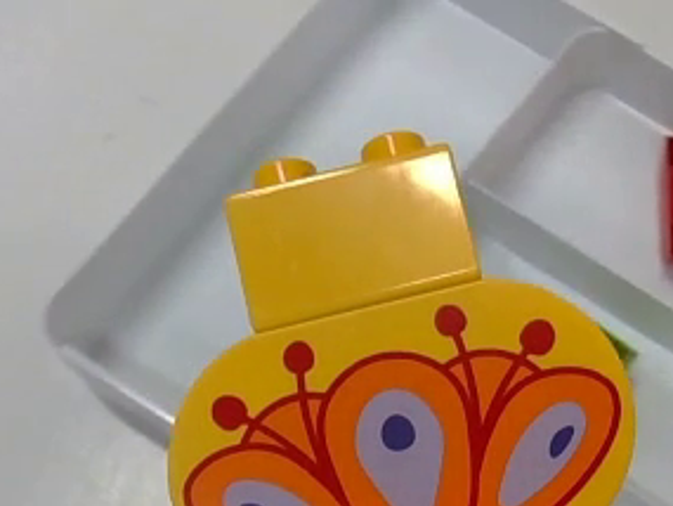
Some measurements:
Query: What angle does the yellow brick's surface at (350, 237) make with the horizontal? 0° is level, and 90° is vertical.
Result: 11 degrees
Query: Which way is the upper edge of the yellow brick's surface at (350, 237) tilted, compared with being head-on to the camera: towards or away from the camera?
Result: away
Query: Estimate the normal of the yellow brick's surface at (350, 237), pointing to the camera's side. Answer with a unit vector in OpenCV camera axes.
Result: (-0.16, -0.37, -0.91)
